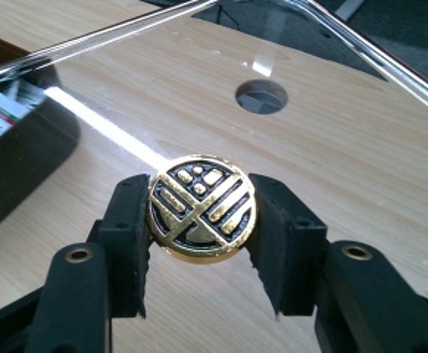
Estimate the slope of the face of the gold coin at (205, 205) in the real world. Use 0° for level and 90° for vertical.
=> 7°
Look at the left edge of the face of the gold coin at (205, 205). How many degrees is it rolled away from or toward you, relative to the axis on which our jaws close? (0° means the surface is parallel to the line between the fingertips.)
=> 6° away
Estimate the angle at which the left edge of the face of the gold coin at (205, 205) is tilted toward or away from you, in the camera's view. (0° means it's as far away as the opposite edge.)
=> 0°
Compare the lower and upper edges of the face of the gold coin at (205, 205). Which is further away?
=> upper
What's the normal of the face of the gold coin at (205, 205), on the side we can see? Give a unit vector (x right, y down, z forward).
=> x=0.02, y=-0.46, z=-0.89
